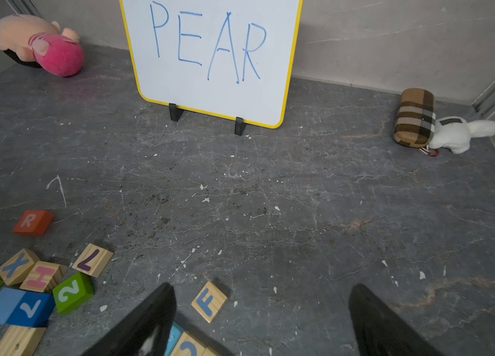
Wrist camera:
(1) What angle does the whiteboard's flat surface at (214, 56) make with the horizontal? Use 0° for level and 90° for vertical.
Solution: 67°.
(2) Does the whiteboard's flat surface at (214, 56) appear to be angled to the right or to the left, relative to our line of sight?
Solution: Left.
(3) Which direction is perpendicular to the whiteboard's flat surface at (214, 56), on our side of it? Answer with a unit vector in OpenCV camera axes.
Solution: [-0.31, 0.52, -0.80]
